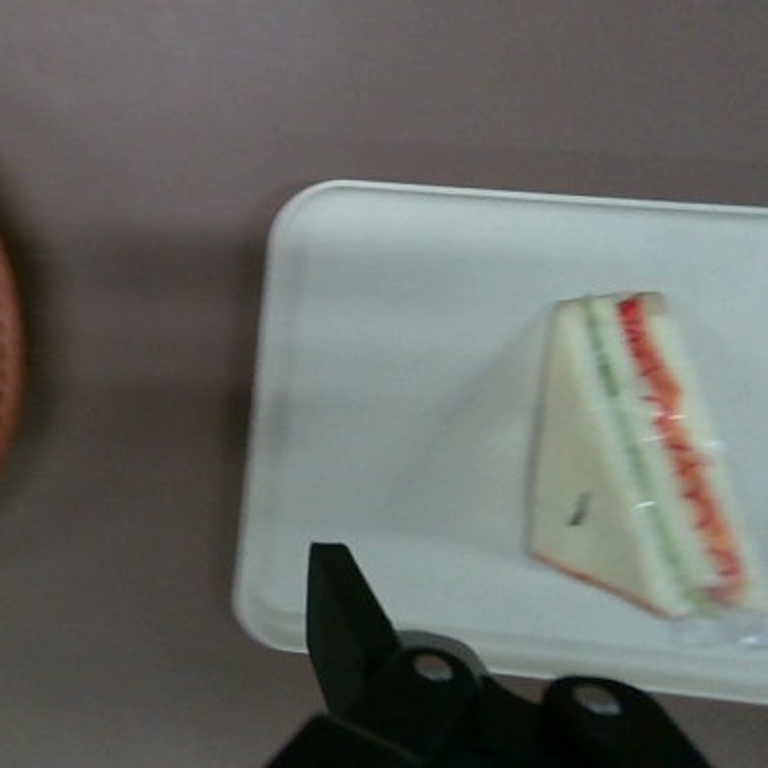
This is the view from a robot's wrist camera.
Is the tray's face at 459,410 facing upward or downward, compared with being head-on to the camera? down
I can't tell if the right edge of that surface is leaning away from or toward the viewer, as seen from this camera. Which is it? away
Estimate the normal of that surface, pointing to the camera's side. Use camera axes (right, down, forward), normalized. (0.19, 0.33, -0.92)
